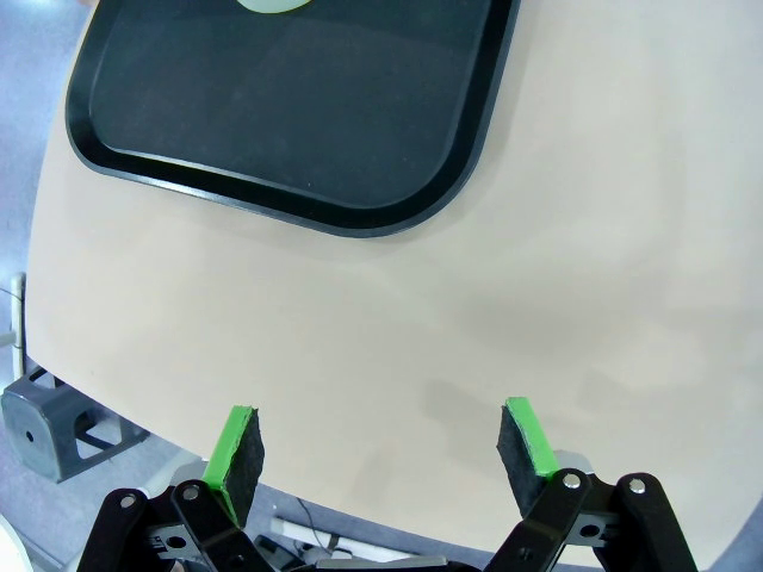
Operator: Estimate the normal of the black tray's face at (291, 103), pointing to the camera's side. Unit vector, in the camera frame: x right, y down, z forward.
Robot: (-0.12, 0.12, -0.99)
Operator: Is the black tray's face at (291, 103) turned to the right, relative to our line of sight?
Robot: No.
